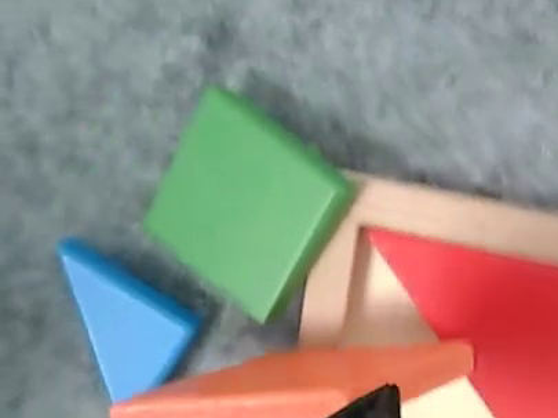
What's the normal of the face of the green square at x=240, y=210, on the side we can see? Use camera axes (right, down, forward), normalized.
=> x=-0.35, y=0.12, z=-0.93
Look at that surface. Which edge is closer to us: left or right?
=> The right edge.
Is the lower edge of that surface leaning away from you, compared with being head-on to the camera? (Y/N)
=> Y
